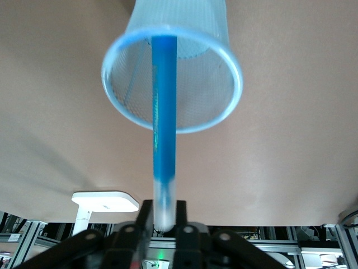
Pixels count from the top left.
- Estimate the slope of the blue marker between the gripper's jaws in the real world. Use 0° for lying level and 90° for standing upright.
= 36°.
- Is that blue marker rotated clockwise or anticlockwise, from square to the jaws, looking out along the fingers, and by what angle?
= 2° clockwise.
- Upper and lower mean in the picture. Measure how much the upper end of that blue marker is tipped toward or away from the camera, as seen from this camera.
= 21° toward the camera.
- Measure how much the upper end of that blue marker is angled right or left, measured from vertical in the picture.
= 0°.
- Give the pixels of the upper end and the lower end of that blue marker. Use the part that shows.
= (163, 35) and (164, 231)
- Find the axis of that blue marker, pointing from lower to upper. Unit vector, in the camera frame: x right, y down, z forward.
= (0.02, -0.95, -0.31)
